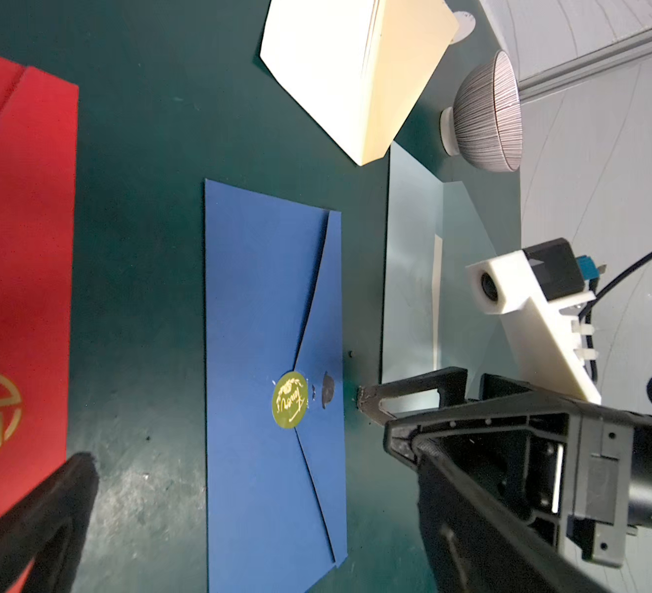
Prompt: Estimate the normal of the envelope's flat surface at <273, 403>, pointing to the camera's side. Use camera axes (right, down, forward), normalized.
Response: [0.79, -0.02, -0.61]

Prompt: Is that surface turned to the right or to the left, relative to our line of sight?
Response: right

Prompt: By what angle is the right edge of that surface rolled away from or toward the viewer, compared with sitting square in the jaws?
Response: away by 41°

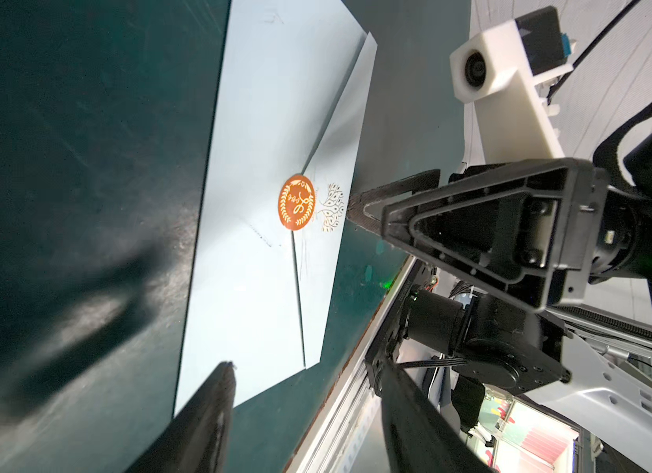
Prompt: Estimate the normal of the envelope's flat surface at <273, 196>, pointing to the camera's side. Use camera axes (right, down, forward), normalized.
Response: [0.80, 0.22, -0.56]

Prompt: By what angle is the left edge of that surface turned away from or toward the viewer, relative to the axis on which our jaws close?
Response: toward by 50°

